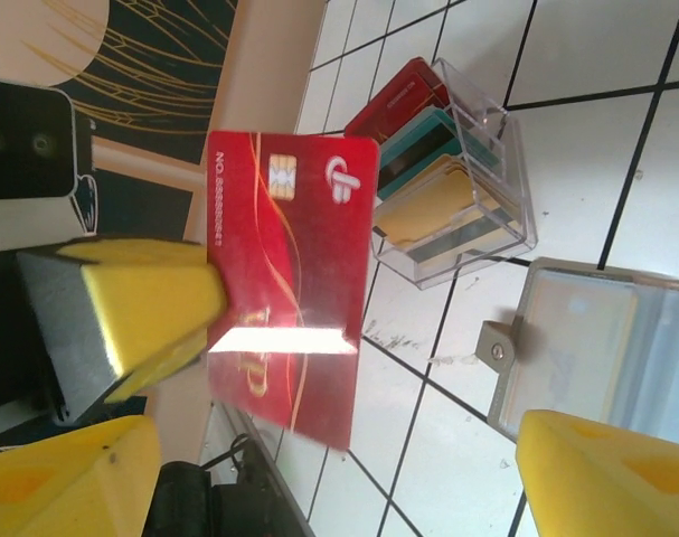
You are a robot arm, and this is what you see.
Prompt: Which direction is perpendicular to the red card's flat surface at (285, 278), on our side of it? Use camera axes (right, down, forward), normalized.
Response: x=-0.48, y=0.16, z=-0.86

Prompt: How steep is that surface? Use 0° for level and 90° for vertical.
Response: 36°

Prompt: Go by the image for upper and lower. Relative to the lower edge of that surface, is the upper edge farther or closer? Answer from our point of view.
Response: Closer

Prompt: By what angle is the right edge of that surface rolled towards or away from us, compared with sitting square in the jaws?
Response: Towards by 30°

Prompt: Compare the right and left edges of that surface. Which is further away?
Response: Left

